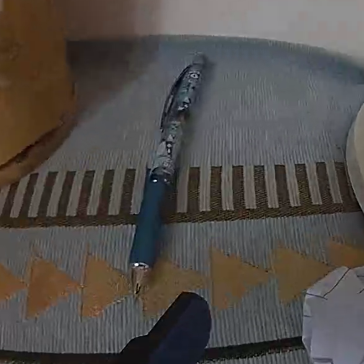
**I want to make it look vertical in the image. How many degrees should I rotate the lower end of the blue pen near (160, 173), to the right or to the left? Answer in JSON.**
{"turn": "right", "degrees": 13}

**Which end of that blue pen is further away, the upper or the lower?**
Upper

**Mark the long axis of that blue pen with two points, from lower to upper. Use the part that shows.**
(138, 295) and (196, 53)

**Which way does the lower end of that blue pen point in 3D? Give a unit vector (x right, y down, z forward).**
x=-0.16, y=0.79, z=-0.59

